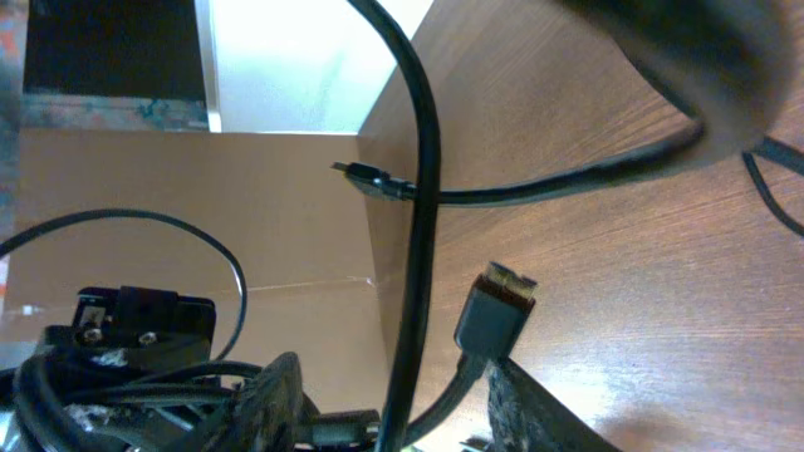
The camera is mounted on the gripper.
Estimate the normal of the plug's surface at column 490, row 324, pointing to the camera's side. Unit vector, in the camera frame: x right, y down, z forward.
[-0.33, 0.27, -0.90]
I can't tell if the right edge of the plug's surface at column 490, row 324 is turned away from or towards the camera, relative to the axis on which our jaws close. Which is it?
Towards
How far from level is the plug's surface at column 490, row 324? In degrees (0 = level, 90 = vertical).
47°
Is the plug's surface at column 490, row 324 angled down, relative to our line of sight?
Yes
